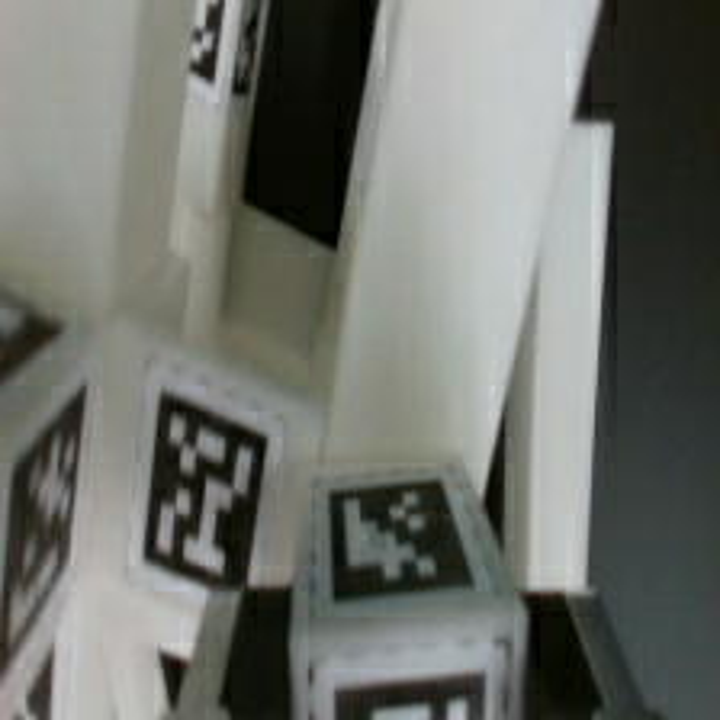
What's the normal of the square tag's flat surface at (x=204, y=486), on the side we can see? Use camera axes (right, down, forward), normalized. (0.02, 0.31, -0.95)
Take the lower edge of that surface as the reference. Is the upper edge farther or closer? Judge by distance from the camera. closer
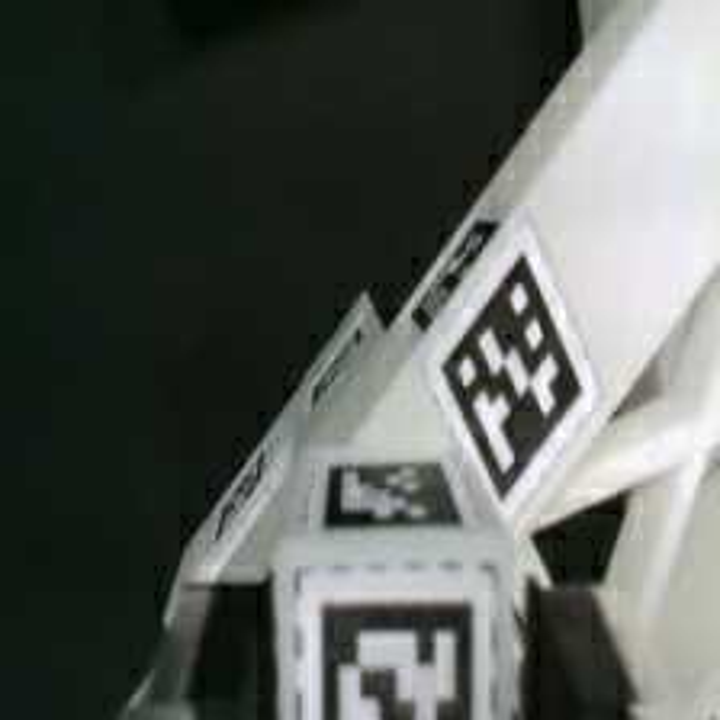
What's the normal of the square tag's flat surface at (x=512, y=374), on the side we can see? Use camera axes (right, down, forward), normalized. (0.02, 0.15, -0.99)
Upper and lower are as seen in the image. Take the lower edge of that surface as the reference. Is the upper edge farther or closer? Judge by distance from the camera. closer
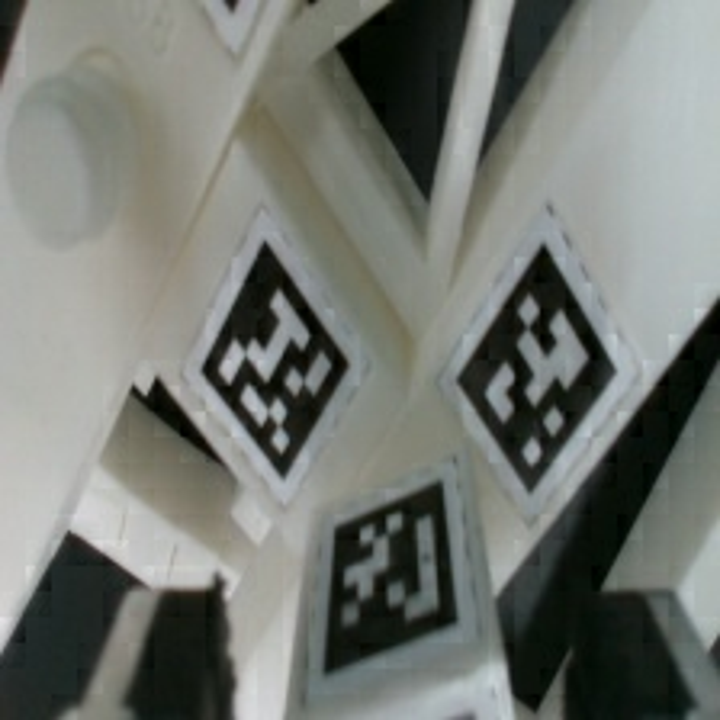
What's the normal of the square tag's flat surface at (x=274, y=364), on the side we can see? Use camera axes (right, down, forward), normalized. (-0.05, 0.43, -0.90)
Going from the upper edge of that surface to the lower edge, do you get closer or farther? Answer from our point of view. farther
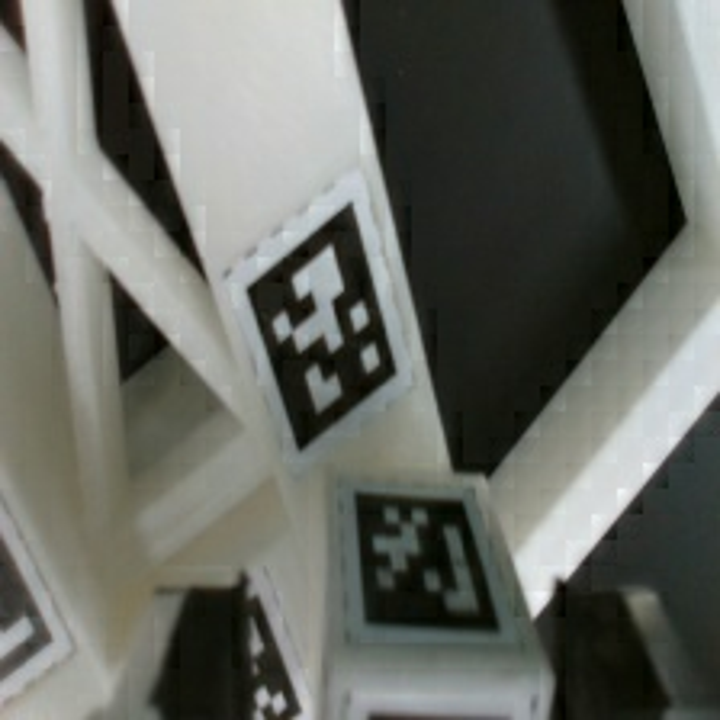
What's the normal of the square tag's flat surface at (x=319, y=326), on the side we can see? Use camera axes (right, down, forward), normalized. (0.11, 0.41, -0.91)
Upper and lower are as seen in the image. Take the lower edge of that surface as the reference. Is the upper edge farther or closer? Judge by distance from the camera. closer
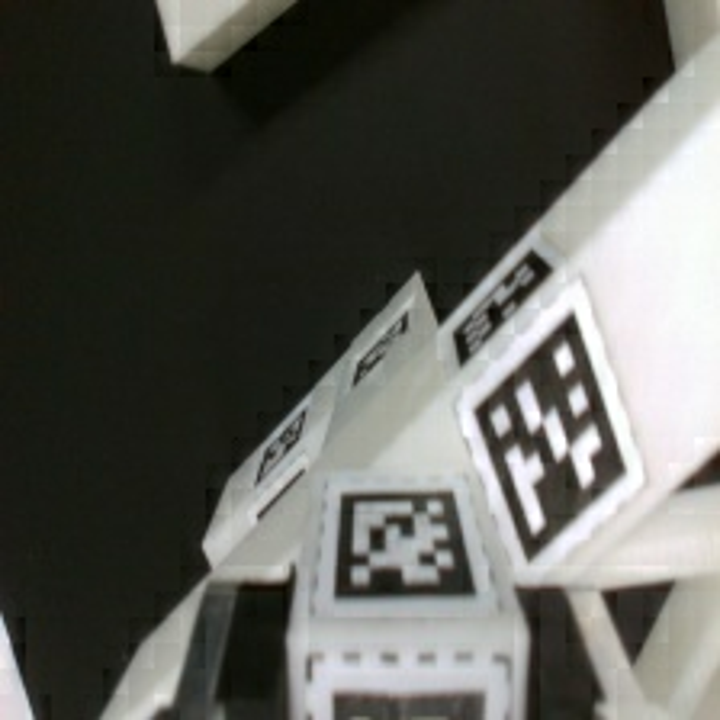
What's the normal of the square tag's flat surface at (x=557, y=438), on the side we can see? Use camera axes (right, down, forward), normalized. (-0.07, 0.22, -0.97)
